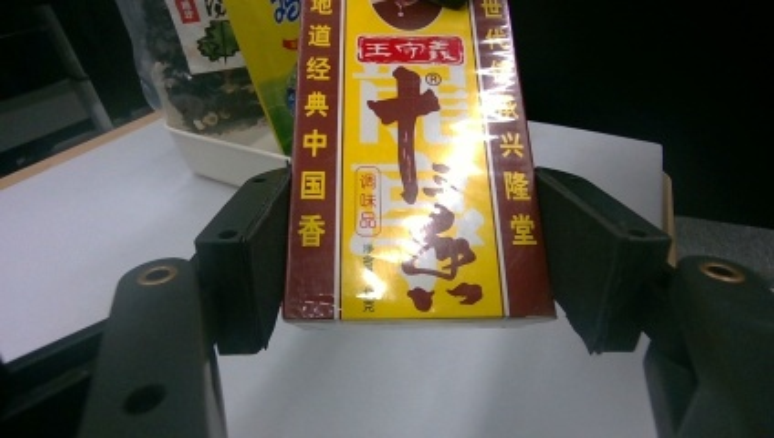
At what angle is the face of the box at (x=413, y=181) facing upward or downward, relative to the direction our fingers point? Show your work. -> Normal (right, down, forward): (0.05, -0.33, -0.94)
Fingers: (0.00, -0.30, 0.95)
Result: 36 deg up
